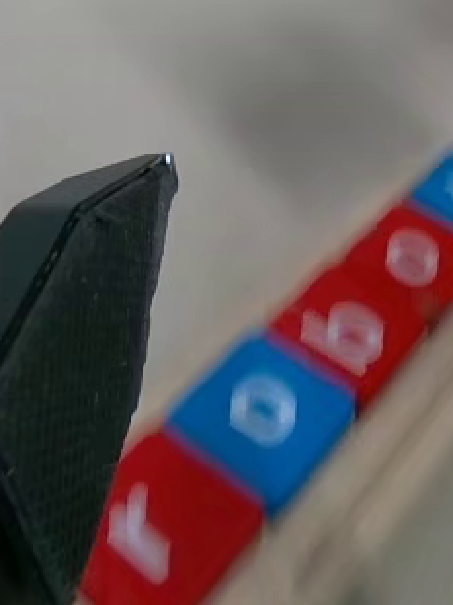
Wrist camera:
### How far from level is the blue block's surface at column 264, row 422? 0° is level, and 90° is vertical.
2 degrees

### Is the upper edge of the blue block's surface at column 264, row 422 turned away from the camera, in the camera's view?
yes

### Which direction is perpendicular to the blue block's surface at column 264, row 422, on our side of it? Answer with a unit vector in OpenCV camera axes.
x=0.01, y=-0.66, z=-0.75

